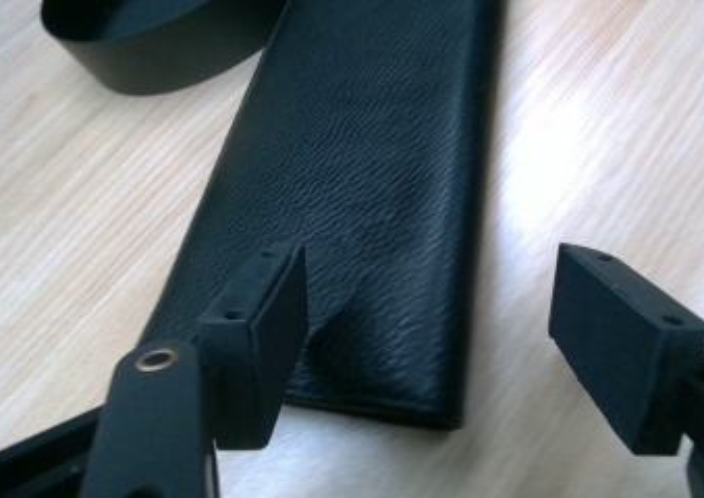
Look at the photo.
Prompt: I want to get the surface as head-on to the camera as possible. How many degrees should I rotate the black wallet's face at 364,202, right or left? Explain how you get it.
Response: Normal (right, down, forward): x=-0.34, y=-0.44, z=-0.83
Result: turn it right by 22 deg

